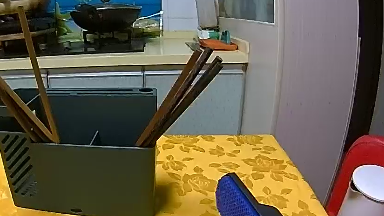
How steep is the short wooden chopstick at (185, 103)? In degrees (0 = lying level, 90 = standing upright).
52 deg
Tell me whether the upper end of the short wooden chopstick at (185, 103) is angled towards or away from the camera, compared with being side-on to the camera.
towards
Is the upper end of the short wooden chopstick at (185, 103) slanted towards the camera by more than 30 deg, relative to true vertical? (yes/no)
no
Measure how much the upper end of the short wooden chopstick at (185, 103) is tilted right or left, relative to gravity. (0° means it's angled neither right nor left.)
35 deg right
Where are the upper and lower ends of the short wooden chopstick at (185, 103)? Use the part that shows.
(221, 59) and (147, 145)
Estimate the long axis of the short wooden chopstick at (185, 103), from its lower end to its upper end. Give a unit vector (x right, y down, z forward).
(0.60, -0.65, -0.47)
